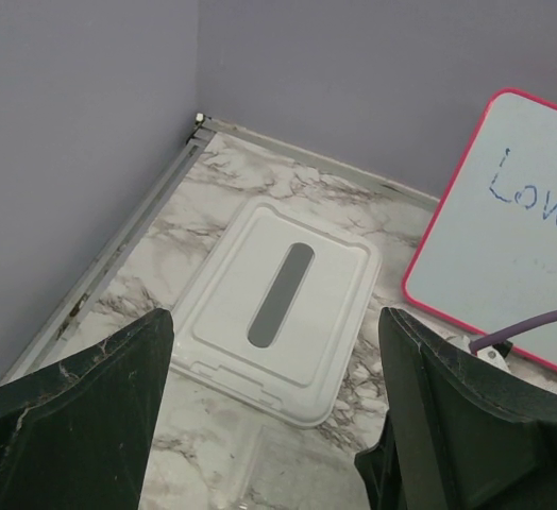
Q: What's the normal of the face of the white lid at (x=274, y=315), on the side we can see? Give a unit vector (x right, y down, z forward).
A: [0.16, -0.59, -0.79]
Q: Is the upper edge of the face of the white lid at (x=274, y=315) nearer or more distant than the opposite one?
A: More distant.
